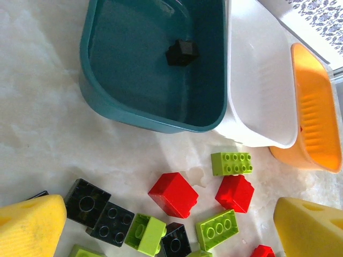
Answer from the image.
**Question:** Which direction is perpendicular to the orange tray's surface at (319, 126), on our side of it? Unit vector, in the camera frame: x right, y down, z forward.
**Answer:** [-0.75, -0.31, -0.58]

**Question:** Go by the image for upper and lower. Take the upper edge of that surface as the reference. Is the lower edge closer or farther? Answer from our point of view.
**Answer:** Closer.

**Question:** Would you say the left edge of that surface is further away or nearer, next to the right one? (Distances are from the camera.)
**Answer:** Further away.

